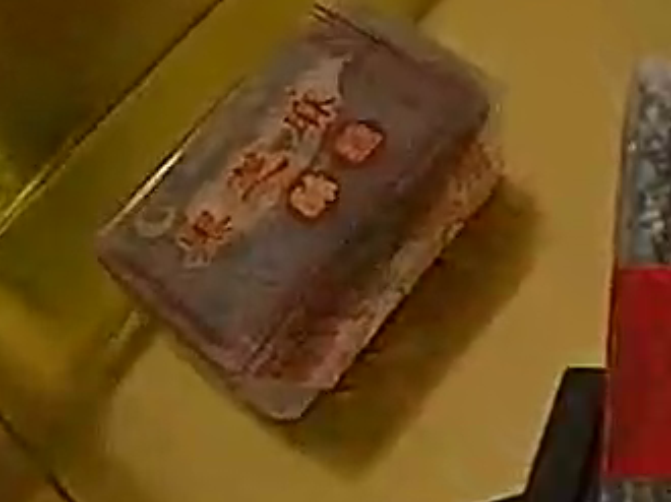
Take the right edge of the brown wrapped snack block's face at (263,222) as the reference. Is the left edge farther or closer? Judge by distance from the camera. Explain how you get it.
Normal (right, down, forward): (-0.28, -0.41, -0.87)
Result: farther

